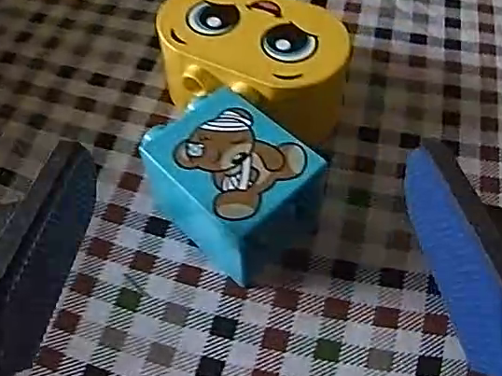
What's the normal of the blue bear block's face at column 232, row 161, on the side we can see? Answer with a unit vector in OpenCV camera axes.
(-0.02, -0.52, -0.85)

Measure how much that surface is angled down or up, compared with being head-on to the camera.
up by 34°

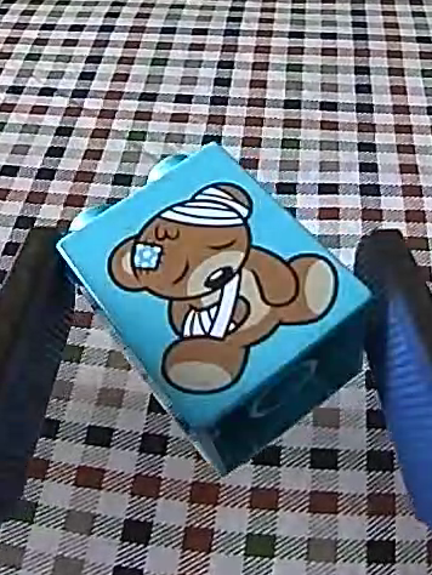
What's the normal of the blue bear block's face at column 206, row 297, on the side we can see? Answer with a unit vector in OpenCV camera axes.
(-0.11, -0.46, -0.88)

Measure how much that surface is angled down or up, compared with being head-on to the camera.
up by 27°

